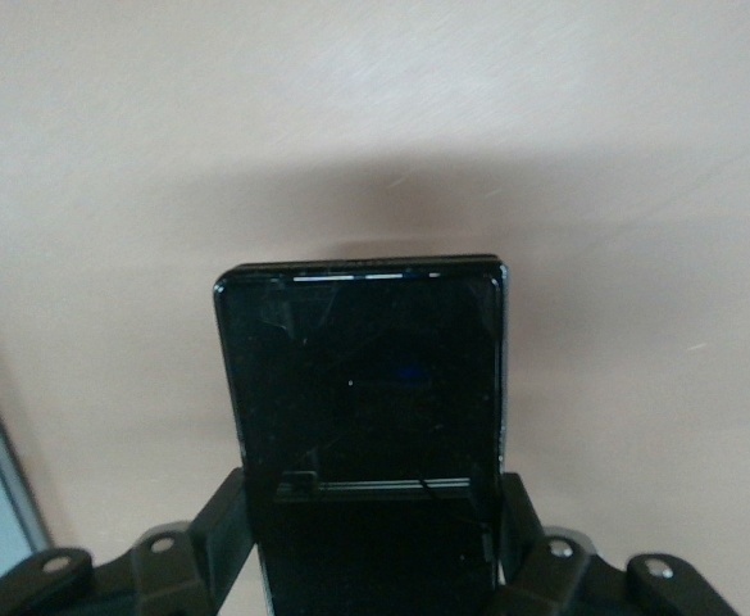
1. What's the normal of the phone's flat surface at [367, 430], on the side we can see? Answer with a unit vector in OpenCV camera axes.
(-0.10, 0.25, -0.96)
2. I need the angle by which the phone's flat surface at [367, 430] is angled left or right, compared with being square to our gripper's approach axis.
Left by 2°.
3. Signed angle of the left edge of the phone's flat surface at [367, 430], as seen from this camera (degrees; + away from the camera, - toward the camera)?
7
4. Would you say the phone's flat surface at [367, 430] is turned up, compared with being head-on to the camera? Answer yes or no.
No.
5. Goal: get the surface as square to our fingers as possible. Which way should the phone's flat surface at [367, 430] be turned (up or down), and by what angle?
Turn it up by 8°.
